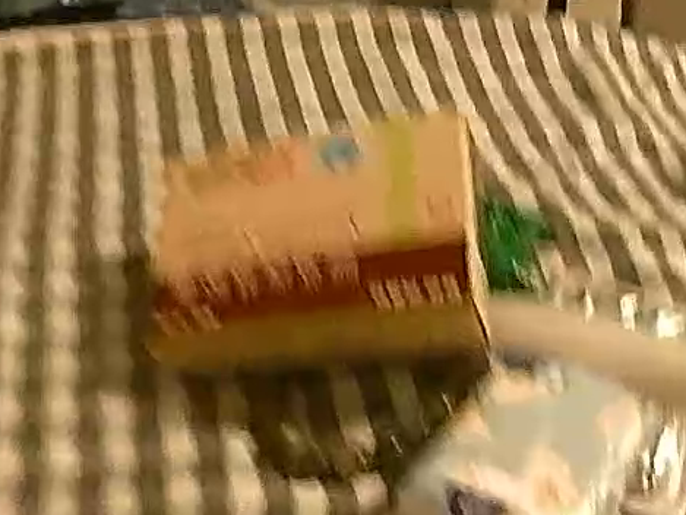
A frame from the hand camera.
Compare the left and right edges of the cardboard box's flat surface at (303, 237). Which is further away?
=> The left edge.
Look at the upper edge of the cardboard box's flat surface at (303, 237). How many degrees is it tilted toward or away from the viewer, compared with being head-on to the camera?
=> Away from the viewer by 33°.
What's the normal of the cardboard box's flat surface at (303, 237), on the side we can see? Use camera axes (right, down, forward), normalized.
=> [-0.28, -0.50, -0.82]
